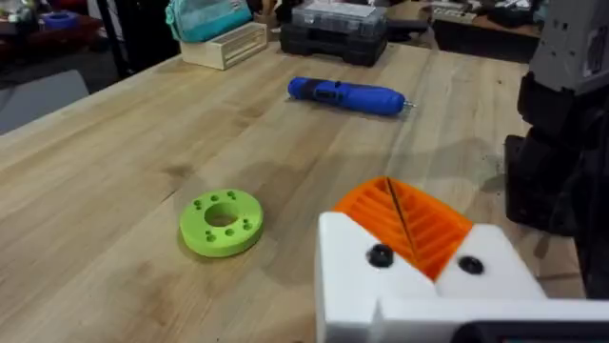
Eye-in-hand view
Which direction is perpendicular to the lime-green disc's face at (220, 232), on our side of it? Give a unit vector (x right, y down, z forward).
x=0.04, y=-0.79, z=-0.61
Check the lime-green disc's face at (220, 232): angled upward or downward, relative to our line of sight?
Up
